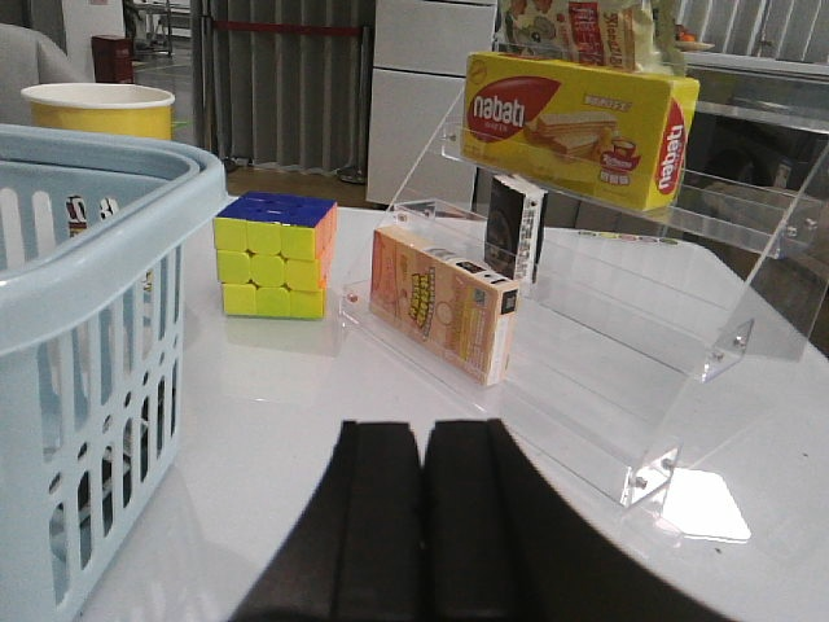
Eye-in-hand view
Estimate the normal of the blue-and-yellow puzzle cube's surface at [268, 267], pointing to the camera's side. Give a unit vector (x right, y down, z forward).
x=-0.04, y=0.44, z=-0.90
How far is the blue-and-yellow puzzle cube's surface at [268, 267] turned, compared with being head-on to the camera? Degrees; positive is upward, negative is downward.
-23
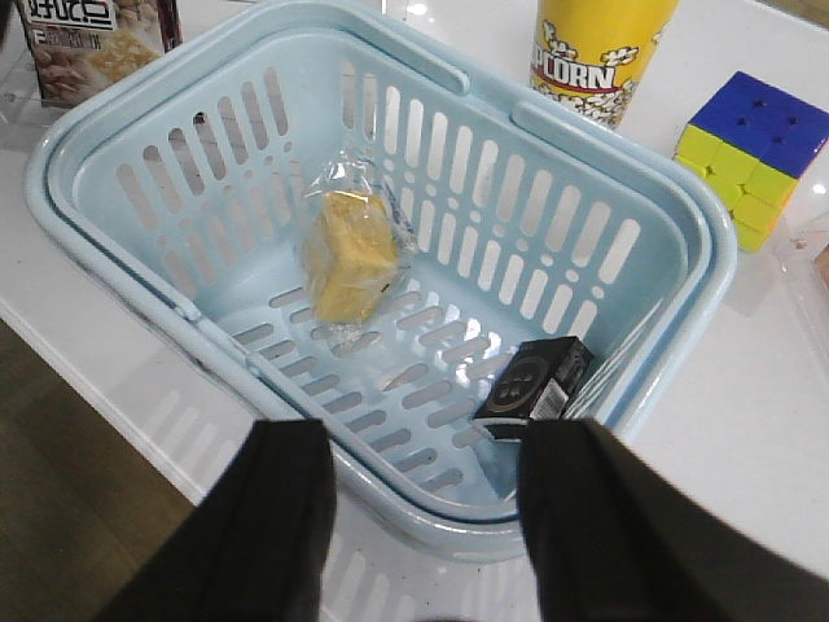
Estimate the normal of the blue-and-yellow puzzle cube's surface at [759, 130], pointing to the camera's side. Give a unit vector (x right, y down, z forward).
x=0.04, y=-0.54, z=-0.84
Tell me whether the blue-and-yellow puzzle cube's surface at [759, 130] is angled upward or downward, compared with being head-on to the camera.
up
